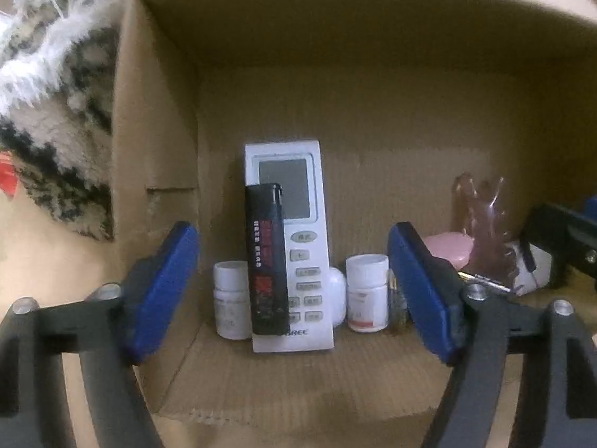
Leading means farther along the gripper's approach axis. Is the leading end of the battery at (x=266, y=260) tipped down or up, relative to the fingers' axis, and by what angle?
up by 55°
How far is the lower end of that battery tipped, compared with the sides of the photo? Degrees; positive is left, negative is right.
-4
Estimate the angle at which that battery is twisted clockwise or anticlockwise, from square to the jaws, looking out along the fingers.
anticlockwise by 5°
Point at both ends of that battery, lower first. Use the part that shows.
(x=272, y=335) and (x=262, y=183)
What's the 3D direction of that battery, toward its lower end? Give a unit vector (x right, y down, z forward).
x=0.07, y=0.99, z=-0.08
